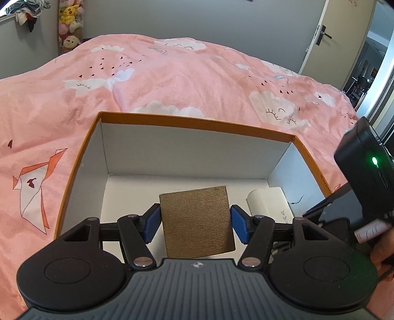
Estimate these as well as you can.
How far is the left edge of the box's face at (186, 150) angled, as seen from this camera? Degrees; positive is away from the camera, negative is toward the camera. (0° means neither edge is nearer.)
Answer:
-6
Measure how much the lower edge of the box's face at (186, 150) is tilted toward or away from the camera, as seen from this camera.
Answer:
39° away from the camera
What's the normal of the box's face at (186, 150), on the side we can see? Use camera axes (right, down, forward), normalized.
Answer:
(0.12, 0.67, -0.73)
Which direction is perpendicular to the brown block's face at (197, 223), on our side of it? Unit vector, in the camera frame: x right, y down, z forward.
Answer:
(0.01, -0.24, -0.97)
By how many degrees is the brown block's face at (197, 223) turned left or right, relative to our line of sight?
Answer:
1° right
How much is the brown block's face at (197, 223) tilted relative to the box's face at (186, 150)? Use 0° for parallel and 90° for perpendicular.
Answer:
57°
